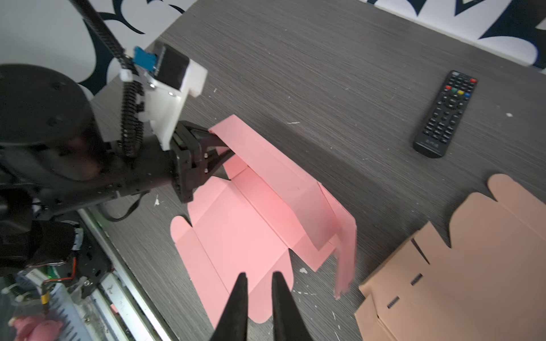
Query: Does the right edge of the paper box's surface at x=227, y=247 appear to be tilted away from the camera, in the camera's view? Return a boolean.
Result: False
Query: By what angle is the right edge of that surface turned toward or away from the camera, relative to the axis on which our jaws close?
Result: Toward by 12 degrees.
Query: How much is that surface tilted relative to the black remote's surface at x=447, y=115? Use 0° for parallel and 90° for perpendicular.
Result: 9 degrees.
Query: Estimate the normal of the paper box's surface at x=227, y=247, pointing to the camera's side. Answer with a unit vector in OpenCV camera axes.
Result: [-0.15, -0.30, -0.94]
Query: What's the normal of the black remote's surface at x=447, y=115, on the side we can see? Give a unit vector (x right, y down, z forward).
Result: [-0.04, -0.40, -0.92]
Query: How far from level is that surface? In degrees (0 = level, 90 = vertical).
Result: 5 degrees.
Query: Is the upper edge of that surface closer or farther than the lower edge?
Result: Farther.
